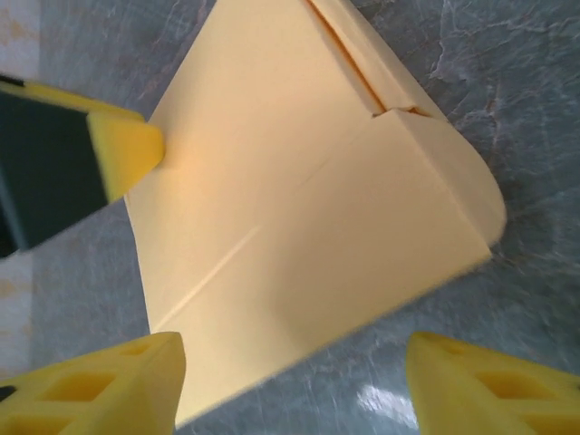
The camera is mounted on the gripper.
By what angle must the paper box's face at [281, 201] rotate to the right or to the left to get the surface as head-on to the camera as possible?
turn it 44° right

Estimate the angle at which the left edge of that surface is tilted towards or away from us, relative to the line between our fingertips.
42° away

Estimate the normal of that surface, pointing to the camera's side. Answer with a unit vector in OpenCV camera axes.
x=-0.68, y=-0.06, z=-0.73

